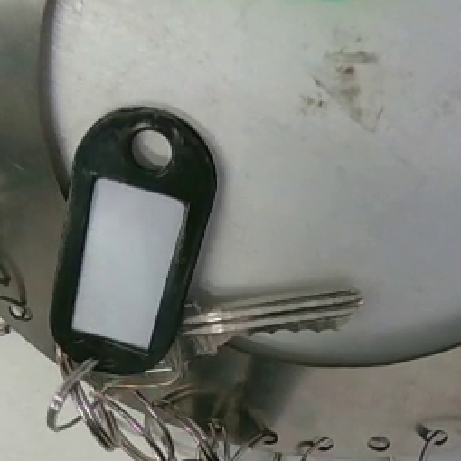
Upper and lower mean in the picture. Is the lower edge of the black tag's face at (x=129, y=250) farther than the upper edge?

Yes.

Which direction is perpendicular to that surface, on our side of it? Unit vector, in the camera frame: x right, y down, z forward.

x=-0.06, y=0.46, z=-0.88

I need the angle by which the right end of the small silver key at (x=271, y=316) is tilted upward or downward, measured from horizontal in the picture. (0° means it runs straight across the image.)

Upward by 8°.

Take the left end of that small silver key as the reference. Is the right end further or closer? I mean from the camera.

Closer.

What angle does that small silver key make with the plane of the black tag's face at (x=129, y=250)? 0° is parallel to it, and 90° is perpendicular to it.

1°.

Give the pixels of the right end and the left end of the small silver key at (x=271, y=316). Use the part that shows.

(x=363, y=304) and (x=180, y=329)

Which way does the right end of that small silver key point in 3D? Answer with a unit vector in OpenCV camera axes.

x=0.97, y=-0.16, z=-0.18

